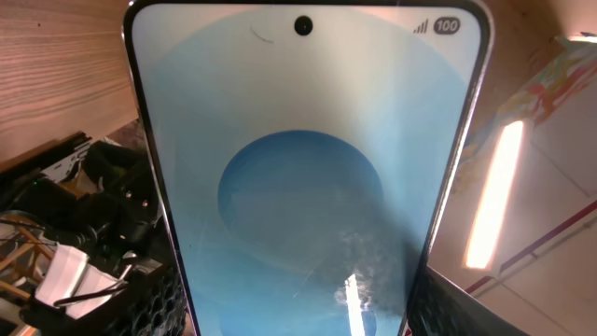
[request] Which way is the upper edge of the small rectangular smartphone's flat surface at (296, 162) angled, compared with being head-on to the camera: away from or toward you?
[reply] Toward me.
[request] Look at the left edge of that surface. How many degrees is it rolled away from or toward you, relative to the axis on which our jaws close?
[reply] 2 degrees away from me.
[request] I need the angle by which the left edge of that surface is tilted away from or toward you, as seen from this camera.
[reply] 3 degrees away from me.
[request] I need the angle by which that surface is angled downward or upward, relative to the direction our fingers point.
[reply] 1 degree upward.
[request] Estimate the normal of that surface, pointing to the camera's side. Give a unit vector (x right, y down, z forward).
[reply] (-0.04, 0.42, -0.91)
